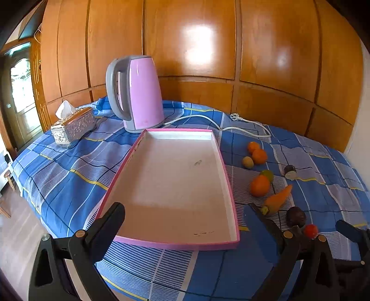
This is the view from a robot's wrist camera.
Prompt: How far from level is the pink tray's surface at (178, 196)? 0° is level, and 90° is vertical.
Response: 1°

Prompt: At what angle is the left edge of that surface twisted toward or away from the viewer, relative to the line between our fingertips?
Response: away by 1°

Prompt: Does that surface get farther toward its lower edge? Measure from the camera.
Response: no

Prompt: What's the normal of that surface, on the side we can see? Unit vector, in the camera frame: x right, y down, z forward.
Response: x=0.01, y=-0.84, z=-0.54

